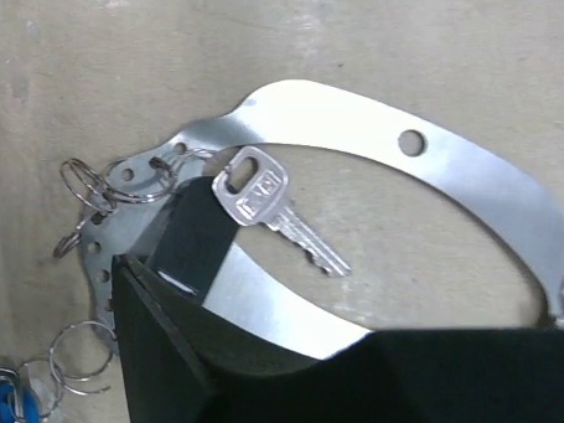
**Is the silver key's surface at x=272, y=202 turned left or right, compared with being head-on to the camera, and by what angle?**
Right by 20 degrees

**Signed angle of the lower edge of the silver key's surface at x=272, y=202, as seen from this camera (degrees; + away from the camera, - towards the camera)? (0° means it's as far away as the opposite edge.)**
0

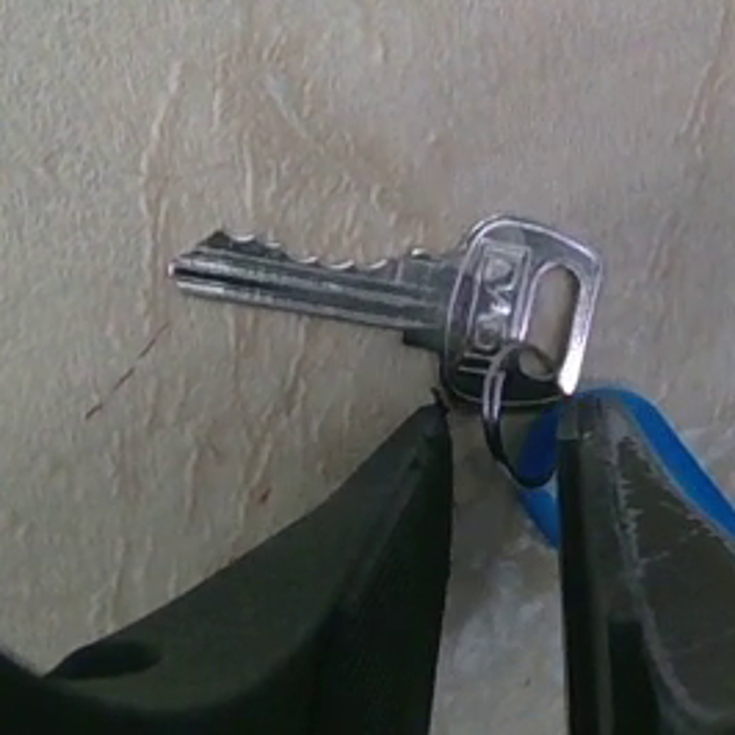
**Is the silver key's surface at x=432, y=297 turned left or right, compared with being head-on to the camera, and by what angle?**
Right by 16 degrees

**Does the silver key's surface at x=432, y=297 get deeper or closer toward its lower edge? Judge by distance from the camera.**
Deeper

